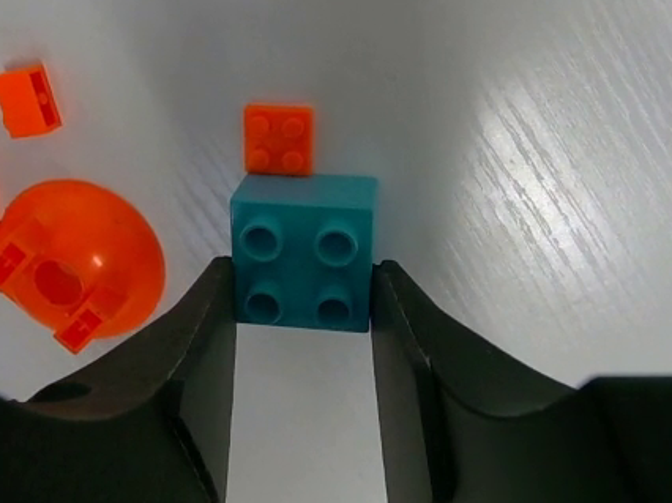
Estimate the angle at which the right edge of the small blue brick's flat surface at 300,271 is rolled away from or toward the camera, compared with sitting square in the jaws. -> 6 degrees toward the camera
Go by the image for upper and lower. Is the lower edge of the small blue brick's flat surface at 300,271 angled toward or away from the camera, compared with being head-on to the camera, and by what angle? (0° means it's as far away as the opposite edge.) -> 24 degrees away from the camera
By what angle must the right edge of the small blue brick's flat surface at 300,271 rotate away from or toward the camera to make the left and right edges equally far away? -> turn it 7 degrees away from the camera
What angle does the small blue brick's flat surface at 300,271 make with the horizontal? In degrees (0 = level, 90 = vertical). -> 5 degrees
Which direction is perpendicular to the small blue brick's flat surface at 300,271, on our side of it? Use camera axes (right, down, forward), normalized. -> (-0.06, 0.37, -0.93)
